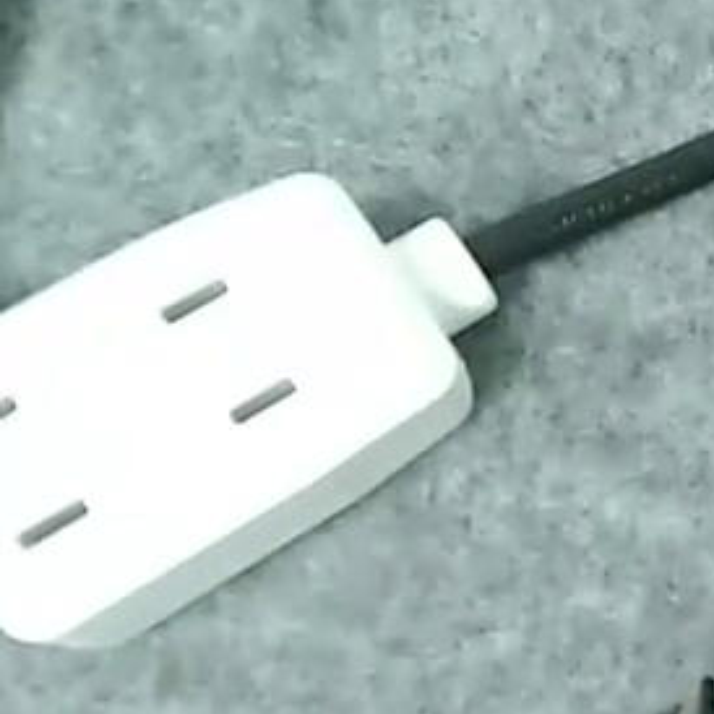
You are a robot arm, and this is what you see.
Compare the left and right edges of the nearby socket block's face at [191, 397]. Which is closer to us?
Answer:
Right
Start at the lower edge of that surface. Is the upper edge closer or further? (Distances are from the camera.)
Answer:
Further
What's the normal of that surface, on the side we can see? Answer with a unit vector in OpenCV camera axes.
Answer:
[-0.16, -0.24, -0.96]
